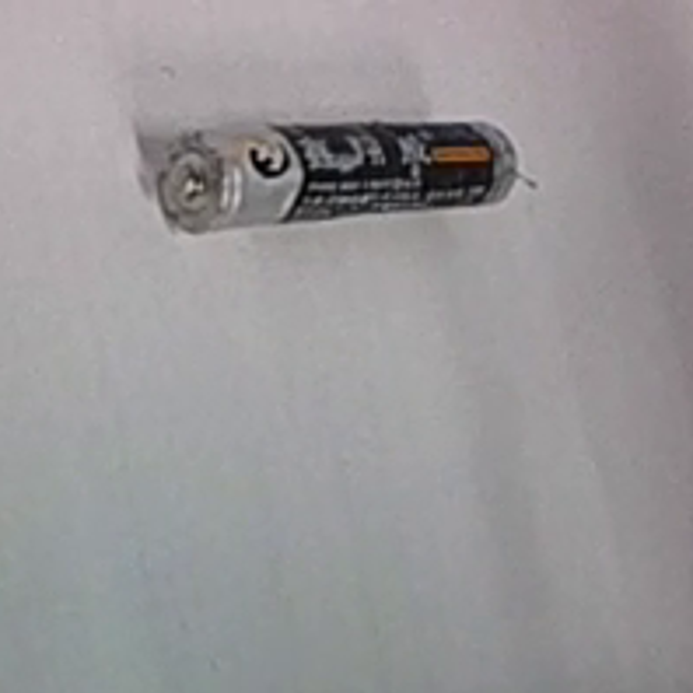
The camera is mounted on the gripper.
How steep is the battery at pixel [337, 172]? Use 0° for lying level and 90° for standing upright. 2 deg
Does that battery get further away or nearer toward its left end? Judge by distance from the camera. nearer
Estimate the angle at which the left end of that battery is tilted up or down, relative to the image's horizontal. 4 deg down
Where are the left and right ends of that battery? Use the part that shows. [158, 189] and [516, 163]
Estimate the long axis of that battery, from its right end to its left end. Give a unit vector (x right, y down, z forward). (-0.74, 0.15, -0.66)
